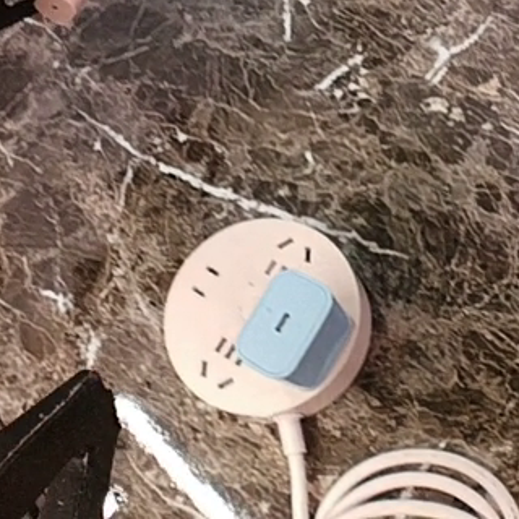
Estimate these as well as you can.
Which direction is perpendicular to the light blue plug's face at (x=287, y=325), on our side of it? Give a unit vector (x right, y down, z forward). x=-0.33, y=-0.36, z=-0.87
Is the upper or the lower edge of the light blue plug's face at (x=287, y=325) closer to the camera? The lower edge.
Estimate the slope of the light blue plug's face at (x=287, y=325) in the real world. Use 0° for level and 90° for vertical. 1 degree.
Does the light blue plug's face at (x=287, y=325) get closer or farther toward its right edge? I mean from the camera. Closer.
